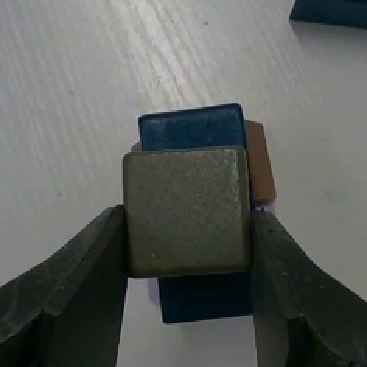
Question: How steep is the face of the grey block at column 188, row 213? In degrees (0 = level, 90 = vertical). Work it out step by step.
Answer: Normal (right, down, forward): x=-0.11, y=-0.14, z=-0.98
Up: x=-0.06, y=-0.06, z=-1.00
Result: 6°

